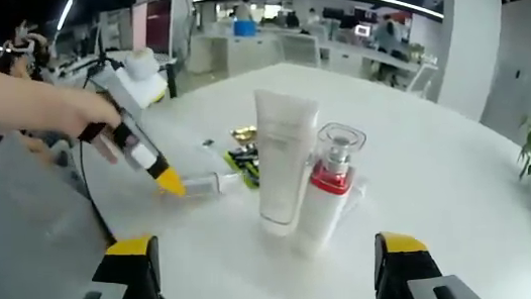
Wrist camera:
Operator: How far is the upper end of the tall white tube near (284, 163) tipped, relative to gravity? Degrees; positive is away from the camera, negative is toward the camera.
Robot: 4
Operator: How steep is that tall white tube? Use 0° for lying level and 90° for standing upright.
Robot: 86°.
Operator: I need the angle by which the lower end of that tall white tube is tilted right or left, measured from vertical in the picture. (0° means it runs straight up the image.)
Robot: 5° left.
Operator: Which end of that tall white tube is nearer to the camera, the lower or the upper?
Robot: Upper.
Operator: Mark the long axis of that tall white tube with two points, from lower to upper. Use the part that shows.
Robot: (277, 235) and (289, 91)
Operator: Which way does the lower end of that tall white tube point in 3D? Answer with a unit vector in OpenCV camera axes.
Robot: [-0.02, 0.86, 0.50]
